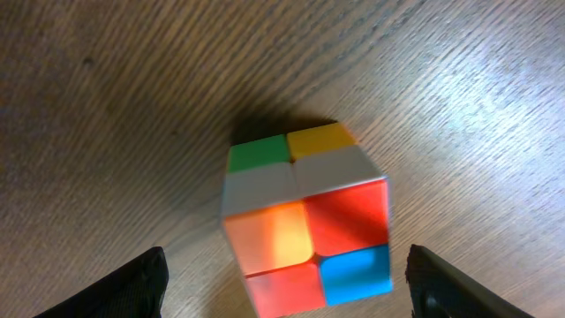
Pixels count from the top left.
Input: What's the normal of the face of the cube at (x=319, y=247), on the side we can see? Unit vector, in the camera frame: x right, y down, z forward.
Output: x=0.11, y=0.42, z=-0.90
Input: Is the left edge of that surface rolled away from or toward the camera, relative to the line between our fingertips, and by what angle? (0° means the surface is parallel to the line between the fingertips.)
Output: 6° toward the camera
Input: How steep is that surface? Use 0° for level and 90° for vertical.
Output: 2°
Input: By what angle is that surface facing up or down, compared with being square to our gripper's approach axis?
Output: 1° down
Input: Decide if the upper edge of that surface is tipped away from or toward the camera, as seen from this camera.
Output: Toward the camera
